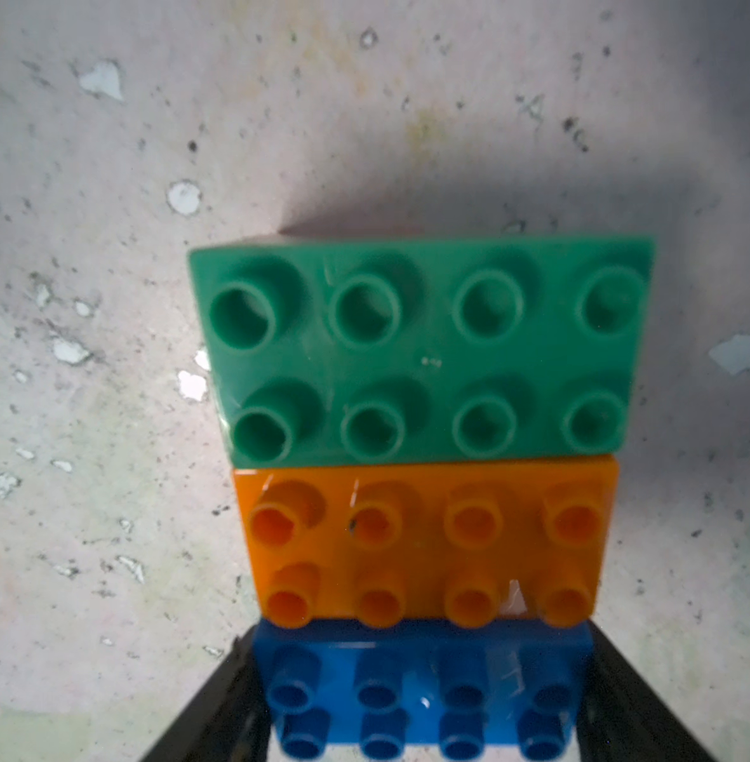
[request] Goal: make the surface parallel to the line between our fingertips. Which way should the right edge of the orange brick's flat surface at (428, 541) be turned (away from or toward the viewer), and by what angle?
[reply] 0 degrees
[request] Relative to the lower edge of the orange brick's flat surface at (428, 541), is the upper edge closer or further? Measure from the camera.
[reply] closer
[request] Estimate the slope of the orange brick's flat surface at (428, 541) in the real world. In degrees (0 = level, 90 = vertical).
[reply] 1 degree
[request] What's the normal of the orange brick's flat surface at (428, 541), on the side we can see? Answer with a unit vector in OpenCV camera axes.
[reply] (-0.08, 0.34, -0.94)
